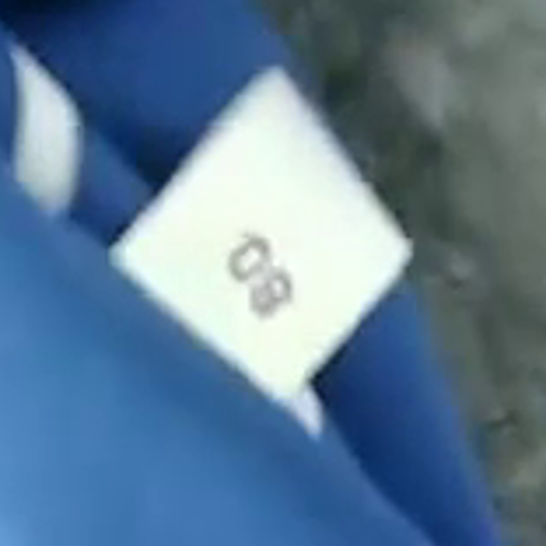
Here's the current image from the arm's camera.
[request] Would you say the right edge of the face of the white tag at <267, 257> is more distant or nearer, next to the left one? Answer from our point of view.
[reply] More distant
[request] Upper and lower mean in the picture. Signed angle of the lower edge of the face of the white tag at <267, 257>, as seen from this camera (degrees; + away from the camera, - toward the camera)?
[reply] 9
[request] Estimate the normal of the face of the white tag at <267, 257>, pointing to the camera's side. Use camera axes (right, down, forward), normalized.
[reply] [0.18, 0.16, -0.97]
